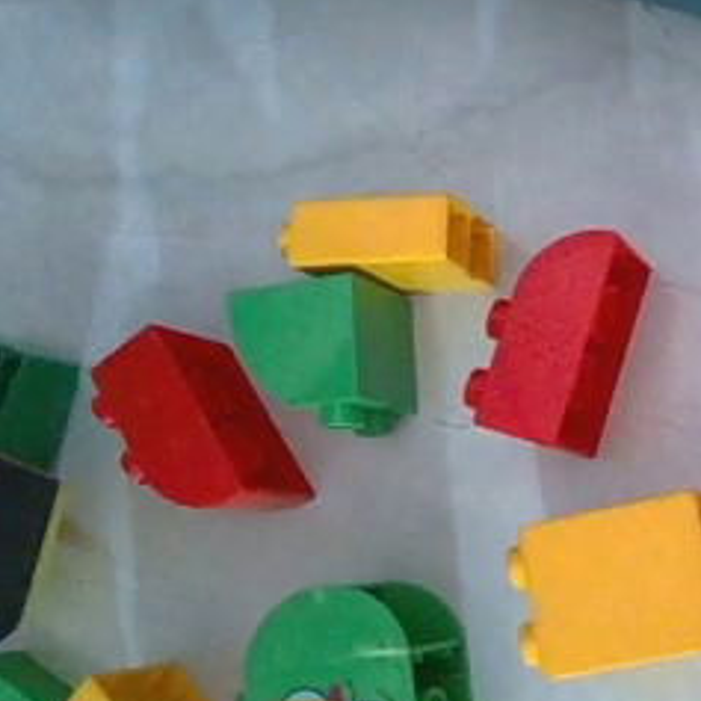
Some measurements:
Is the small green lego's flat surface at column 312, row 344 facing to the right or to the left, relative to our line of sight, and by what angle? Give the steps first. Normal (right, down, forward): x=-0.47, y=-0.14, z=-0.87
Result: 30° left
